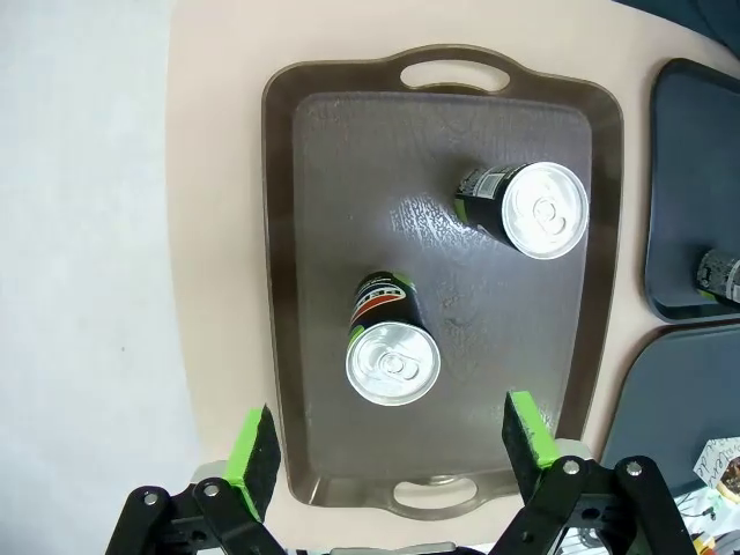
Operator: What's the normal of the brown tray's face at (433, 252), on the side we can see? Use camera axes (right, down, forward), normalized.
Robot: x=0.03, y=0.26, z=-0.97
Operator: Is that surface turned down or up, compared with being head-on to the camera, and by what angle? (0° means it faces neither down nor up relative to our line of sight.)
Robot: Down by 12°
